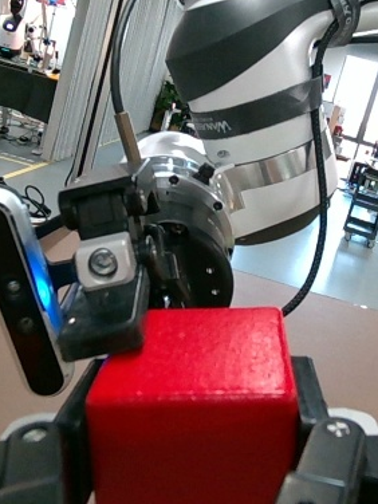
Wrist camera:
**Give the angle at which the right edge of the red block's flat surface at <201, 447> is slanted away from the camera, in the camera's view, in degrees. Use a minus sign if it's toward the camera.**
-4

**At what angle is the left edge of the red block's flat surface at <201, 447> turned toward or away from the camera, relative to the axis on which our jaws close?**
0 degrees.

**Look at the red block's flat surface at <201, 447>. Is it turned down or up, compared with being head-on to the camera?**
Down.

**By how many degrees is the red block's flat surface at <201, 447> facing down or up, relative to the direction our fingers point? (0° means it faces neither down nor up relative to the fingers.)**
Down by 6 degrees.

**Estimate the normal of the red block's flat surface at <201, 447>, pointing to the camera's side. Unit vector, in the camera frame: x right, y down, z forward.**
(-0.09, 0.31, -0.95)

